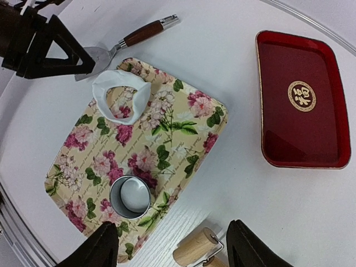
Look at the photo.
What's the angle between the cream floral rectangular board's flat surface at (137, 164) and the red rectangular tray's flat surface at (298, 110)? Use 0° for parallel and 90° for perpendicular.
0 degrees

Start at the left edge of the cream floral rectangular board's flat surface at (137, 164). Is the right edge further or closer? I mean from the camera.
closer

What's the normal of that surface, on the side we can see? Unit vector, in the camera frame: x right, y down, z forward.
(-0.14, -0.22, -0.96)

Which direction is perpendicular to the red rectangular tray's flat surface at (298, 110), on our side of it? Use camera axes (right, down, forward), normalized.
(-0.15, -0.23, -0.96)

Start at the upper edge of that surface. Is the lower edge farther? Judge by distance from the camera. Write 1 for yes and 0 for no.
0

